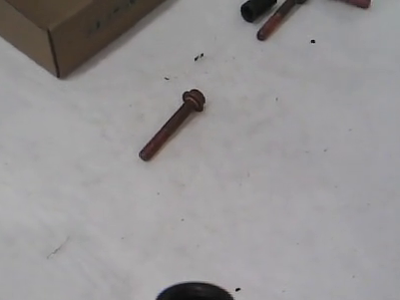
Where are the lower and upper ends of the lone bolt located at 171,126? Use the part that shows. 141,159 and 201,92
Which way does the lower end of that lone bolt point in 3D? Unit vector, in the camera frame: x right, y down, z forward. [-0.57, 0.67, -0.47]
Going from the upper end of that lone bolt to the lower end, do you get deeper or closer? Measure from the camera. closer
